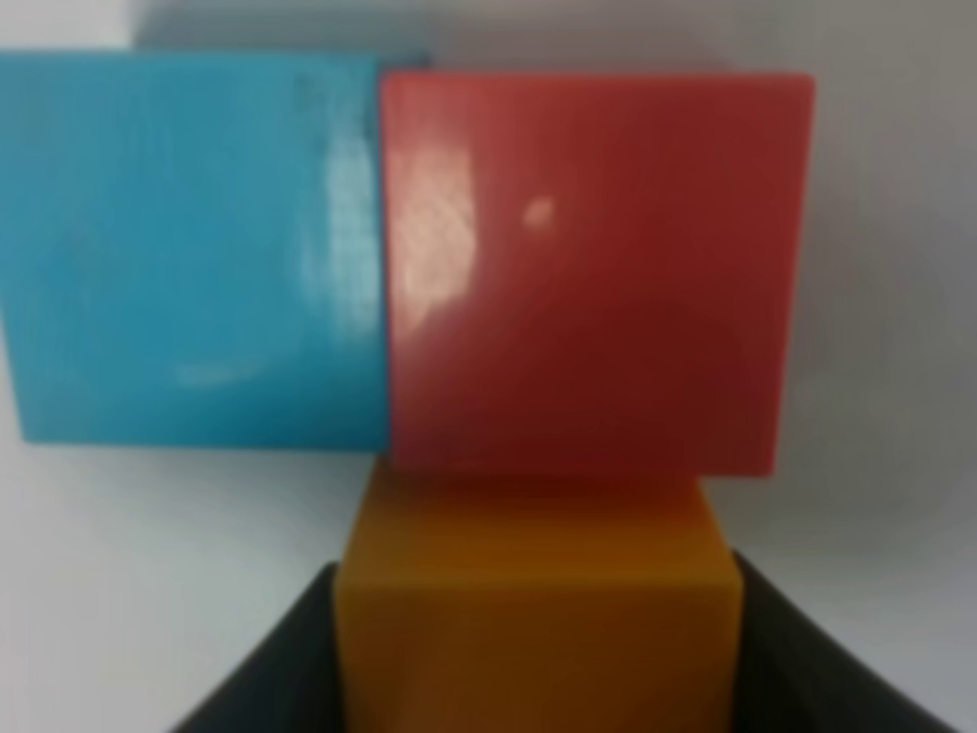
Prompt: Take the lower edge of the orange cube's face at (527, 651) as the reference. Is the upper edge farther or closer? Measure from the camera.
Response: closer

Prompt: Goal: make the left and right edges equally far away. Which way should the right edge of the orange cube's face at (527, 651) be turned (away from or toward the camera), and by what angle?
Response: turn it toward the camera by 3 degrees

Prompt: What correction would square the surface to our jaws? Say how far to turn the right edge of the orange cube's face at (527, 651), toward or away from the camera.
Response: turn it away from the camera by 1 degree

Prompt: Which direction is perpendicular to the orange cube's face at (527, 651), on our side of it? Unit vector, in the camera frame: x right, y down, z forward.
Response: x=0.01, y=0.28, z=-0.96

